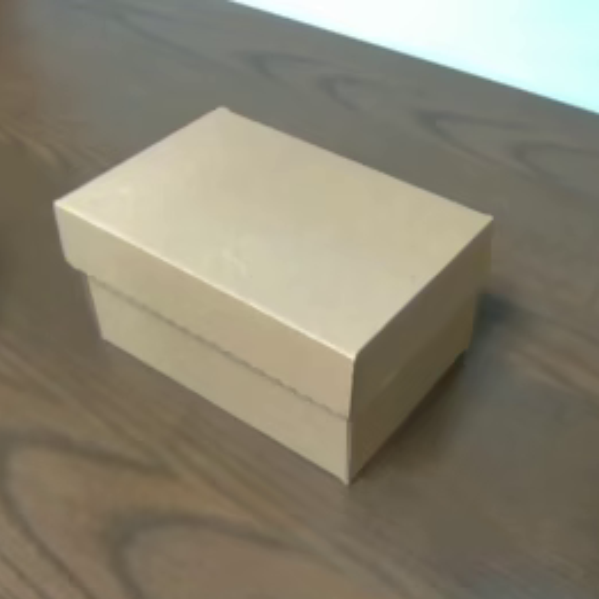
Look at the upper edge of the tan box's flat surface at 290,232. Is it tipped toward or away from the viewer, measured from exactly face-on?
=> Away from the viewer.
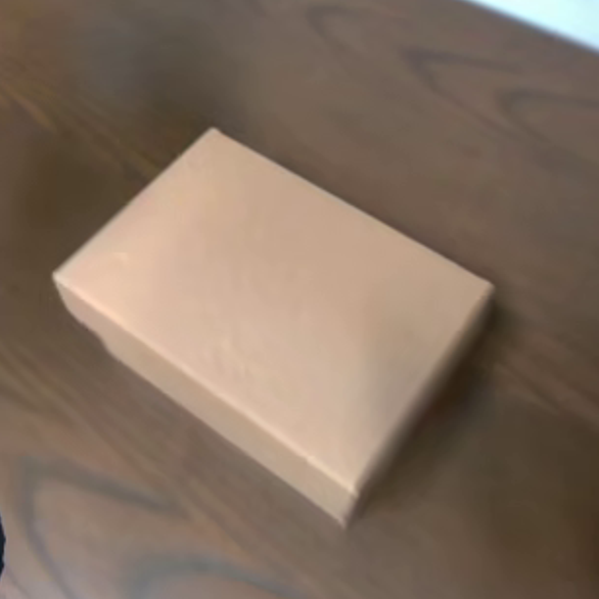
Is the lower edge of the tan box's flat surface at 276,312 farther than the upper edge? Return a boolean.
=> False
